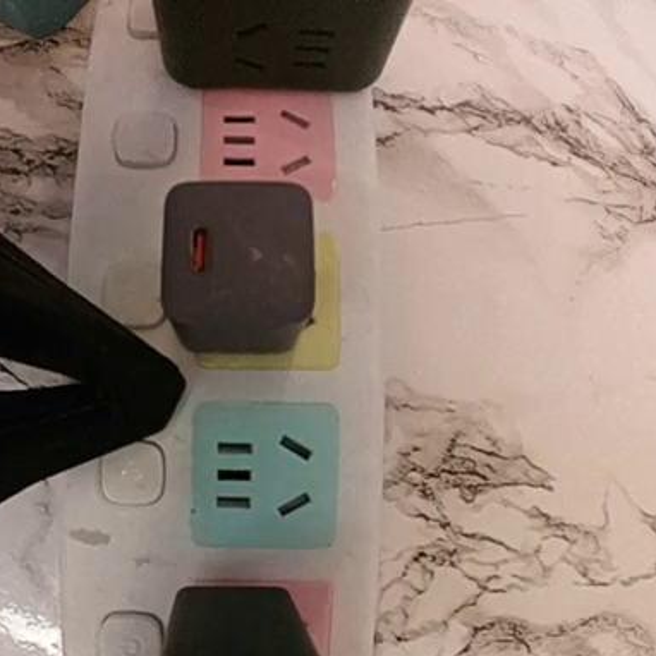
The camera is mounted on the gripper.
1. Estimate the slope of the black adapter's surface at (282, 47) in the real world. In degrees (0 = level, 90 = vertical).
89°
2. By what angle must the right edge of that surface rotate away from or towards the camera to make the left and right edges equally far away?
turn it towards the camera by 3°
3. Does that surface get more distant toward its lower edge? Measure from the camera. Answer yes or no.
yes
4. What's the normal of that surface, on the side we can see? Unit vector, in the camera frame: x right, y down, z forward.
x=0.02, y=0.99, z=-0.16
